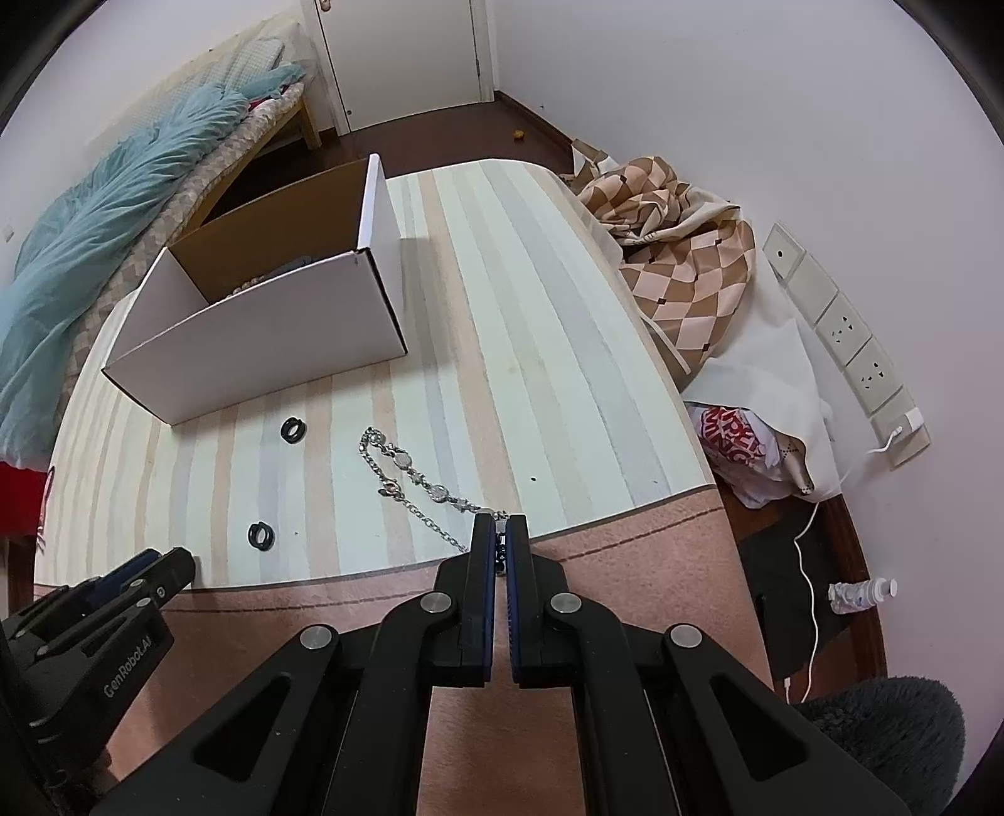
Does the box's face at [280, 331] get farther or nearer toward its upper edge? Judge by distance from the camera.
Nearer.

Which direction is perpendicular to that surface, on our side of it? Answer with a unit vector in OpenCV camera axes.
(0.21, 0.84, -0.50)

